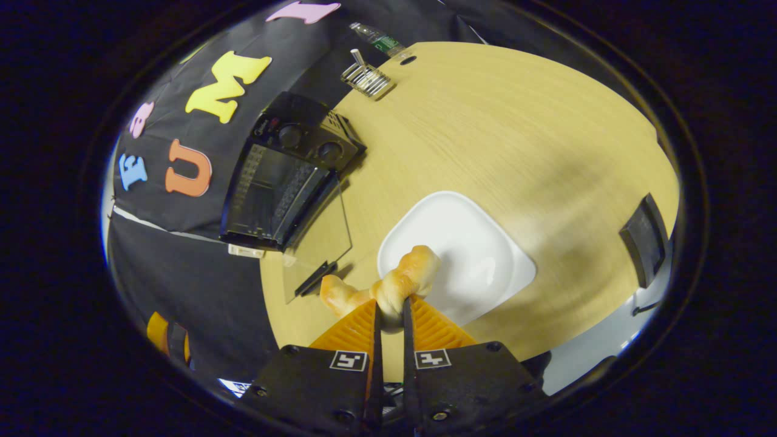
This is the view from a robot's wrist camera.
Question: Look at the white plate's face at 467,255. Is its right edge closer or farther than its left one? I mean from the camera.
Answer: Closer.

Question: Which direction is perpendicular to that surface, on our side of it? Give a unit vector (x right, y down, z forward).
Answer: (-0.66, -0.20, -0.72)

